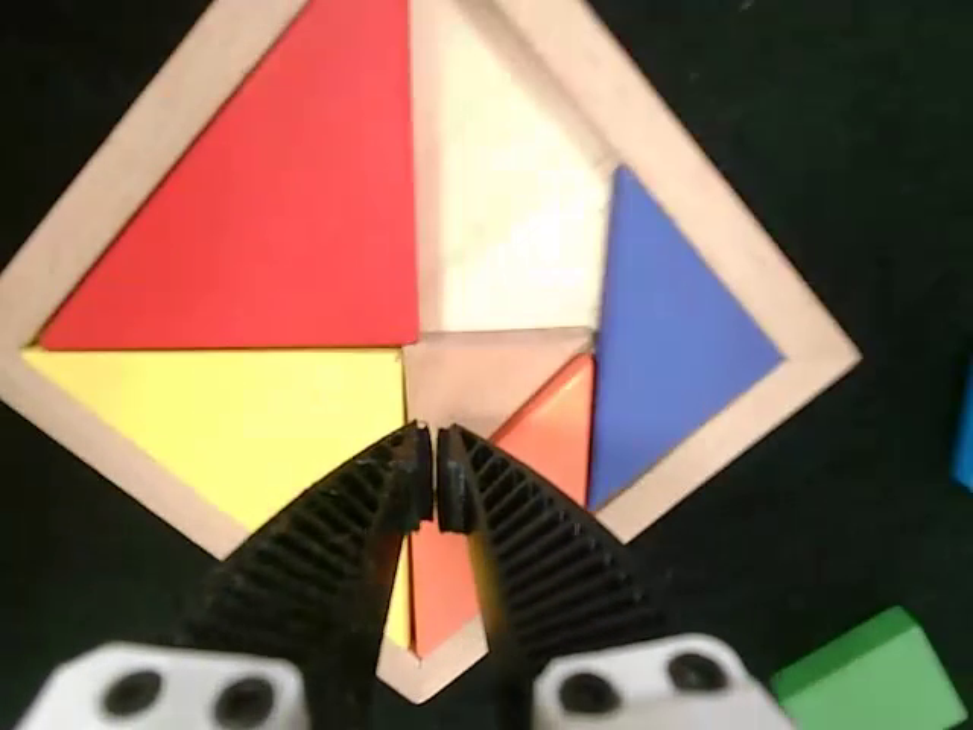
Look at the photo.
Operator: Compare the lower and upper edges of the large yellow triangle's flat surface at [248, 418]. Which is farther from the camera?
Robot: lower
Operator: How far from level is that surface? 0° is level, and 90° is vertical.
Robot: 1°
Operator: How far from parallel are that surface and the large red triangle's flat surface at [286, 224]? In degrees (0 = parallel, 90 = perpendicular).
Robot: 1°
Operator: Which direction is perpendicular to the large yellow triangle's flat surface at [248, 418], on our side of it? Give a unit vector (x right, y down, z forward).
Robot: (0.08, 0.33, -0.94)
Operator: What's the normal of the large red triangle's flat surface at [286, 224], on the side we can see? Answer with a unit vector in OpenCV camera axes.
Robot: (0.07, 0.34, -0.94)
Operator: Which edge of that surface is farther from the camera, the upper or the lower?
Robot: lower
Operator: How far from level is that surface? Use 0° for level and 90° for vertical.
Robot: 2°
